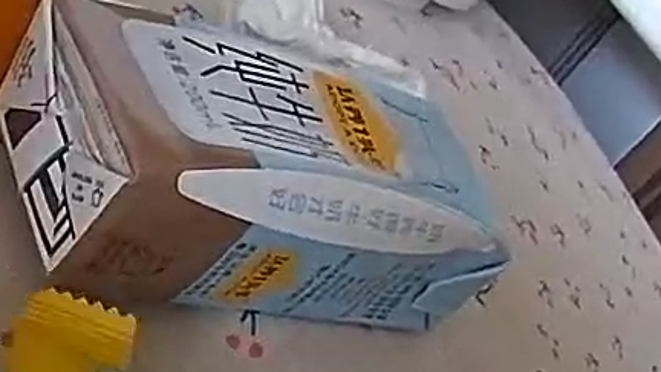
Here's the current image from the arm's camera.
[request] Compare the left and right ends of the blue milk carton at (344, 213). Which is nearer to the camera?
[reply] left
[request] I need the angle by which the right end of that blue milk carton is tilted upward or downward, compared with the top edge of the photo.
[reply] 11 degrees down
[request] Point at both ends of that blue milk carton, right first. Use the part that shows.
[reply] (506, 247) and (179, 186)
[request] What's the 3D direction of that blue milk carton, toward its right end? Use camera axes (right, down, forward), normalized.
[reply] x=0.66, y=0.10, z=0.74
